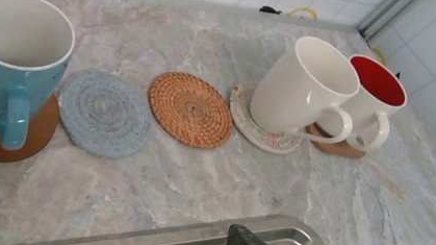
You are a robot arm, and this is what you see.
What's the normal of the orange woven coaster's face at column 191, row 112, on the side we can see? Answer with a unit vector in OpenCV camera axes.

[0.51, -0.56, -0.66]

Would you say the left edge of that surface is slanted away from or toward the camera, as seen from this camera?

Toward the camera.

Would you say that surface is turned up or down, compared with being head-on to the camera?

Up.

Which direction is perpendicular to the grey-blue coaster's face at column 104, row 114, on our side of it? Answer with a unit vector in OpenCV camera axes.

[0.52, -0.56, -0.65]

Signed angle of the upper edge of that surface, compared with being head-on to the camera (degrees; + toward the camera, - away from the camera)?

-37

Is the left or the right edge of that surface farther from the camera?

The right edge.

